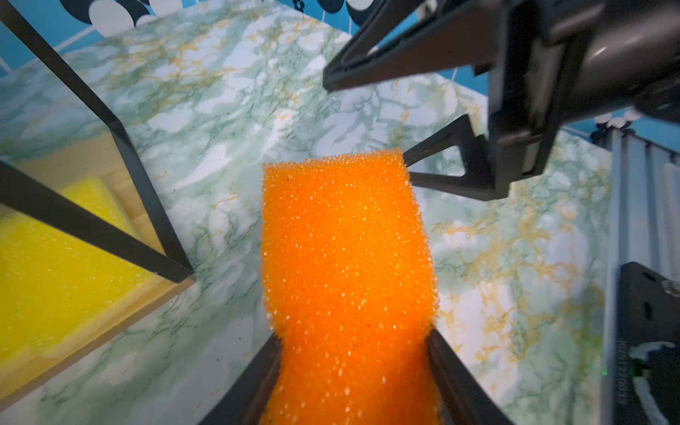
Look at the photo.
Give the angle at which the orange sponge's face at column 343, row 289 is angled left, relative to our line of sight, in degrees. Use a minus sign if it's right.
1
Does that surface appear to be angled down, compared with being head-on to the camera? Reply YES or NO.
NO
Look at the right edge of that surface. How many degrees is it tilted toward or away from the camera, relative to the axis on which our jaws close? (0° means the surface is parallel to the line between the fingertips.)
2 deg away
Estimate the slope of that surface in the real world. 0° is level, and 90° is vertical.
3 deg
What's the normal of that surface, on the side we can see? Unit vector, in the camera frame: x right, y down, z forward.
x=-0.02, y=-0.46, z=-0.89
